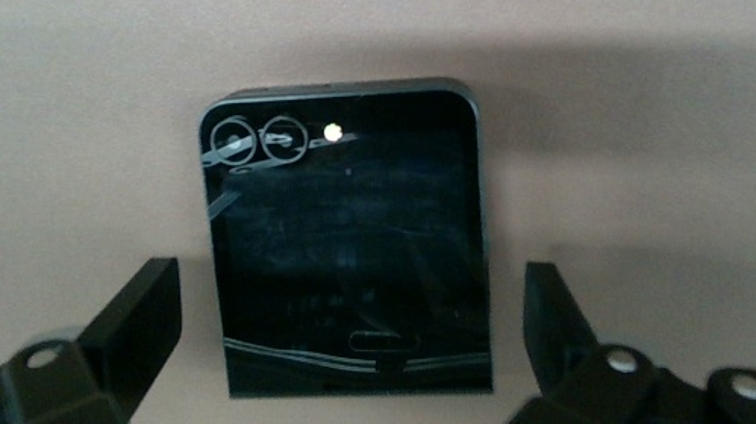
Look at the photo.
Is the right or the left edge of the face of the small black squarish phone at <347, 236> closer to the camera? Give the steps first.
Normal (right, down, forward): [-0.10, 0.36, -0.93]
Result: right

